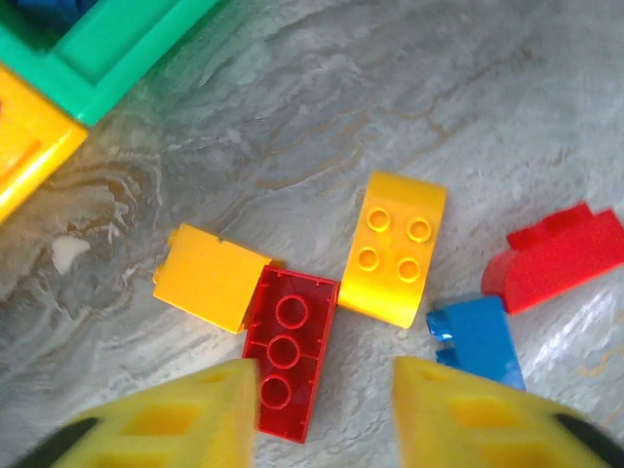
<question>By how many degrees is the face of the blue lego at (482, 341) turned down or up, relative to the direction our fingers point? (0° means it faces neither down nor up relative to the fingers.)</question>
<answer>31° up.</answer>
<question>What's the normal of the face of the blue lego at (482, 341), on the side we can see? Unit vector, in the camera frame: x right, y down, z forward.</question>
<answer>(-0.17, -0.10, -0.98)</answer>
